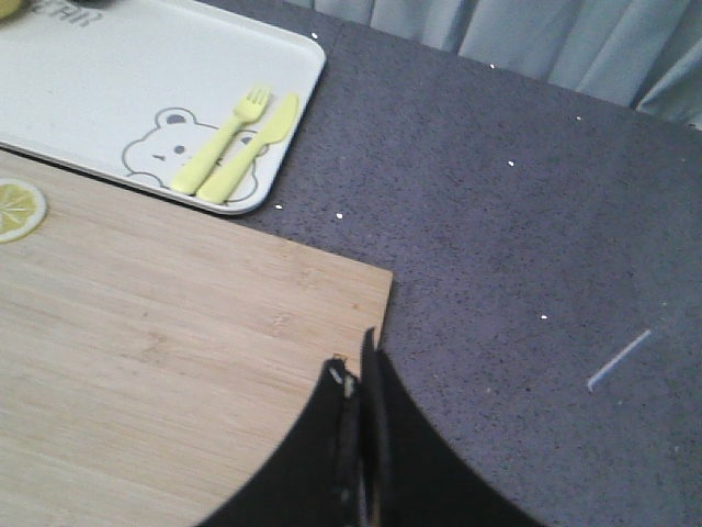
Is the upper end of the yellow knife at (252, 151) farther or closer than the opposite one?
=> farther
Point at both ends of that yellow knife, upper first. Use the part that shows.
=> (301, 99) and (204, 202)
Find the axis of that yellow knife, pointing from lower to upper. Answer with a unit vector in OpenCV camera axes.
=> (0.39, -0.67, 0.63)
